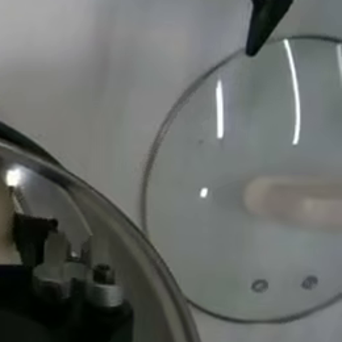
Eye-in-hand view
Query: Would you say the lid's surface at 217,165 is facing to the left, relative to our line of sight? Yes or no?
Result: No.
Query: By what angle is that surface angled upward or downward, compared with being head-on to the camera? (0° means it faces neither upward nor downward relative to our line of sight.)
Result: Down by 16 degrees.
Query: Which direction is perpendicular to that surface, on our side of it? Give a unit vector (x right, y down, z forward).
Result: (0.56, 0.23, -0.79)
